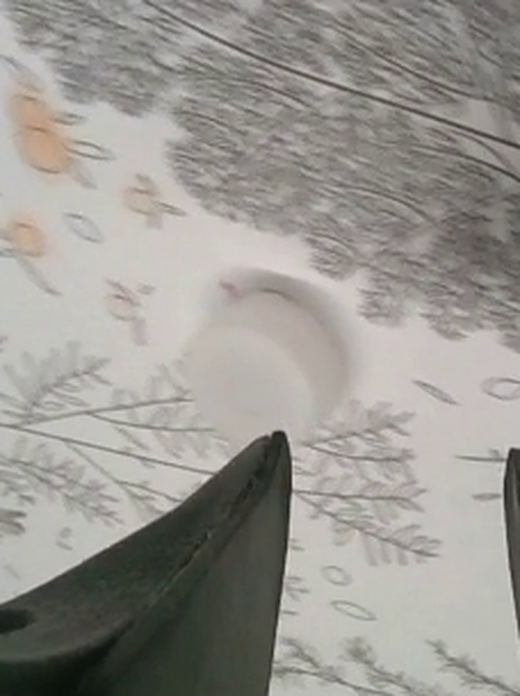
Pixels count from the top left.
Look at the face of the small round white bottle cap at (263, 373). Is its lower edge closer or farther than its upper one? farther
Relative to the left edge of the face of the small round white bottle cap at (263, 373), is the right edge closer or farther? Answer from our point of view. closer
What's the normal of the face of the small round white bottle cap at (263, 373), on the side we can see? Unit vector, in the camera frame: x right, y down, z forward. (-0.48, 0.48, -0.74)
